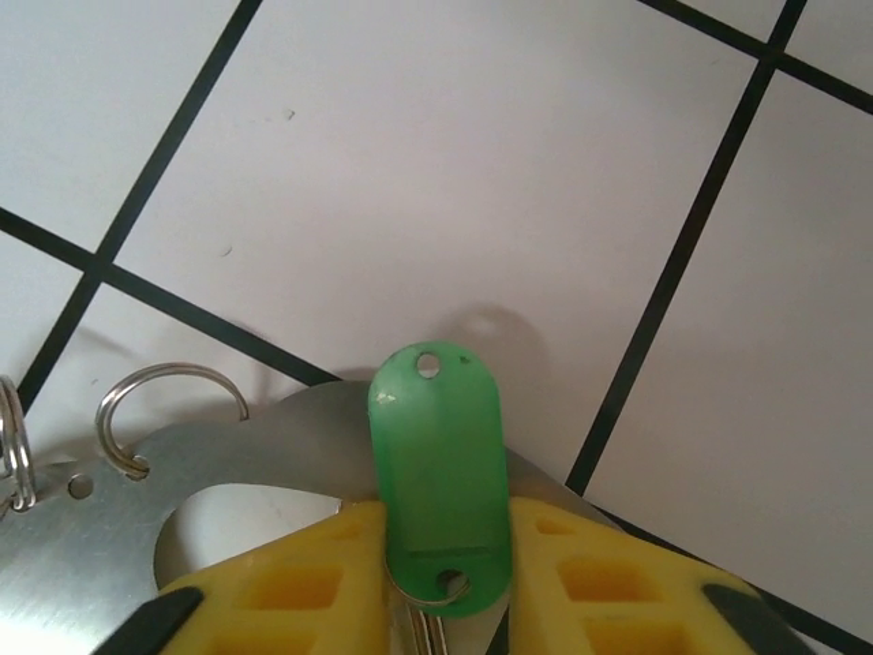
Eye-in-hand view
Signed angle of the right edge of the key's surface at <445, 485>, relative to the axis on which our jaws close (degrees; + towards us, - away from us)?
0
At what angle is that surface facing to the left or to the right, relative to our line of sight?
0°
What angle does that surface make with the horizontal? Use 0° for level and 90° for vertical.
6°
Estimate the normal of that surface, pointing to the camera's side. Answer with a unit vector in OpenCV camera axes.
(-0.01, 0.01, -1.00)
